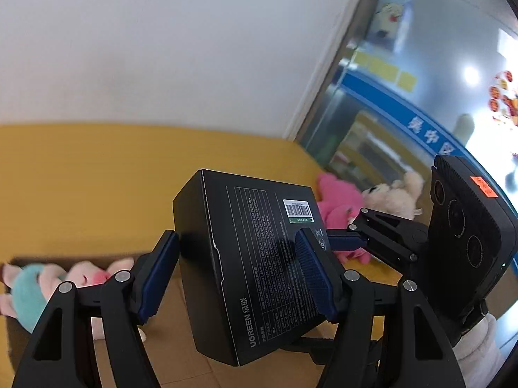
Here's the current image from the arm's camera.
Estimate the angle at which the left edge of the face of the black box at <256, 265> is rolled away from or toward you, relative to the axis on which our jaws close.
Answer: 32° toward
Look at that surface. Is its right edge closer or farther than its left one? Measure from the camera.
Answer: farther
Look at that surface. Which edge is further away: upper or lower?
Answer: upper
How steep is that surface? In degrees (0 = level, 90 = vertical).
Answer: 23°
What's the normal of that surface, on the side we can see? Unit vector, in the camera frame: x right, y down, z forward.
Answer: [0.61, -0.40, -0.69]
